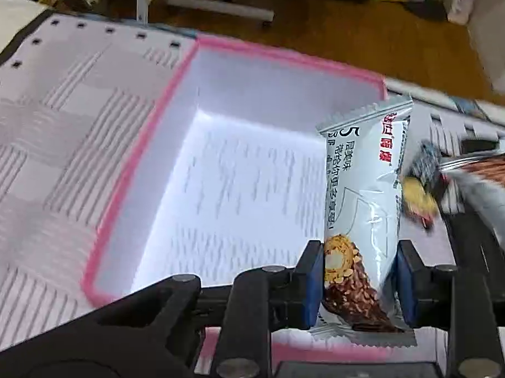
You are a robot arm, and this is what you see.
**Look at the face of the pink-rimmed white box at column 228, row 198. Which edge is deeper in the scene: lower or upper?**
upper

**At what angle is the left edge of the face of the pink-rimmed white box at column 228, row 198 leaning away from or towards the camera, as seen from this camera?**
towards by 4 degrees

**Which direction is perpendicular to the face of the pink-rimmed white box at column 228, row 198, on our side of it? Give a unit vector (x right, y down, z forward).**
[0.10, -0.57, -0.82]

